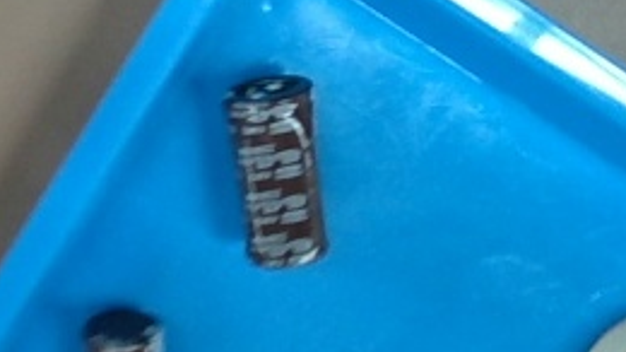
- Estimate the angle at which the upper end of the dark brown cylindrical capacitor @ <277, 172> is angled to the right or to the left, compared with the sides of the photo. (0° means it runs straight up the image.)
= to the left by 7°
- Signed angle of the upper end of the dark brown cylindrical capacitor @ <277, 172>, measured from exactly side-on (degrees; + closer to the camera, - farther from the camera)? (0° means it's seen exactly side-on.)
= 22
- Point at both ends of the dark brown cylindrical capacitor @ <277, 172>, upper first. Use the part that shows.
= <265, 78> and <289, 265>
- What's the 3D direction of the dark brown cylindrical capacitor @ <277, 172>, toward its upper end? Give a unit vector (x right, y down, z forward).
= [-0.11, -0.92, -0.38]
